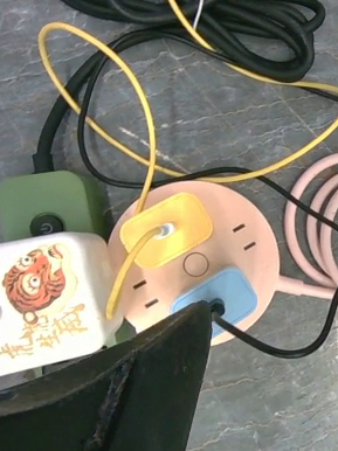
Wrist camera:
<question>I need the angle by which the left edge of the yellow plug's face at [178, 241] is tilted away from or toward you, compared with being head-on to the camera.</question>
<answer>Away from me by 3°</answer>
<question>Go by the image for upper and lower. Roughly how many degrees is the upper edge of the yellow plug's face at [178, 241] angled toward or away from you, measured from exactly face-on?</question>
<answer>Toward me by 2°</answer>
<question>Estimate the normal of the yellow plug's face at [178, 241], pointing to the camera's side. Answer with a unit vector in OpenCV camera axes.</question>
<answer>(-0.07, 0.00, -1.00)</answer>
